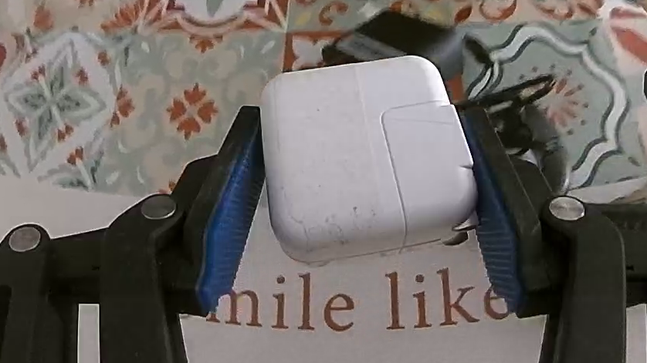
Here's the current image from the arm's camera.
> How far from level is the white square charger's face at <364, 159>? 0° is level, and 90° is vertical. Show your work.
Normal (right, down, forward): (-0.08, -0.32, -0.95)
Up: (-0.09, -0.32, -0.94)
Result: 1 degree
